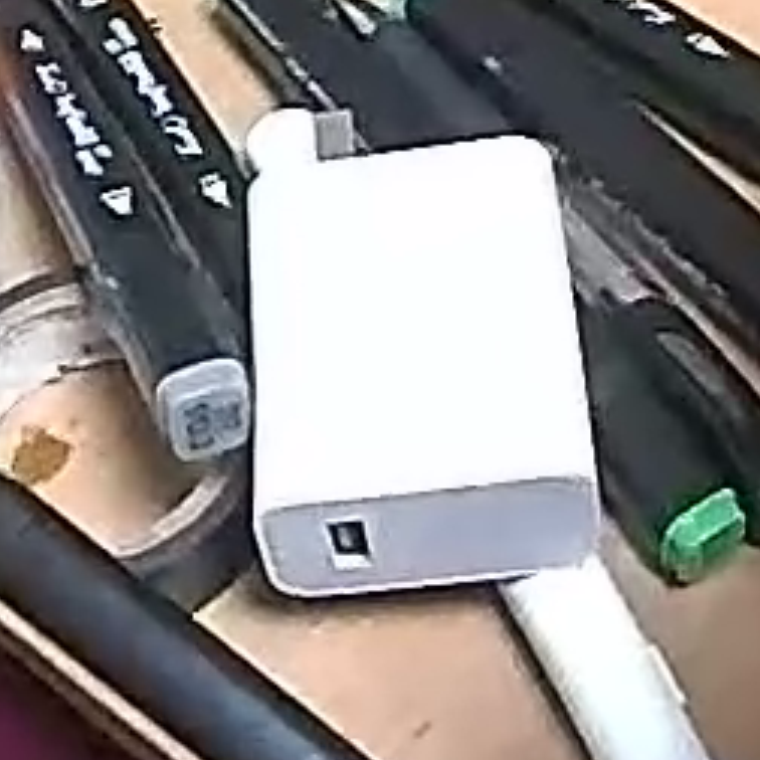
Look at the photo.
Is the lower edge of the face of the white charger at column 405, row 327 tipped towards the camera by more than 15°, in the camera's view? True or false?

true

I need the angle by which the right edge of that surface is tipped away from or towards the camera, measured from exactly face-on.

towards by 5°

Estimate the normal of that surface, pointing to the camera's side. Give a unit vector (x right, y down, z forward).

[-0.08, -0.55, -0.83]

